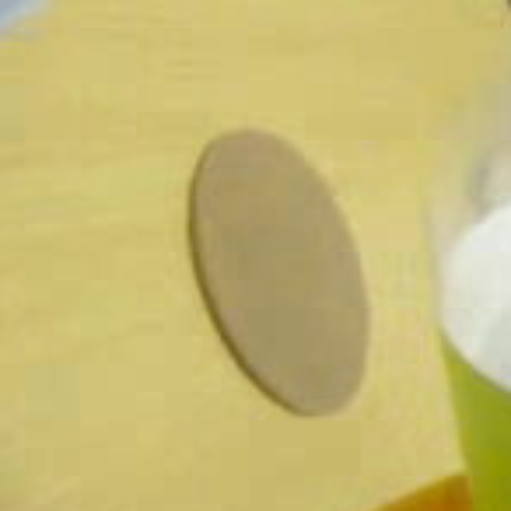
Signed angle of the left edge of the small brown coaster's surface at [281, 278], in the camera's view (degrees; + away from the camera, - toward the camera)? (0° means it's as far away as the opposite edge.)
-62

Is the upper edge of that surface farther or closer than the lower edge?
Farther.

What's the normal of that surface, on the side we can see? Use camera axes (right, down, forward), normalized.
(0.85, -0.24, -0.47)

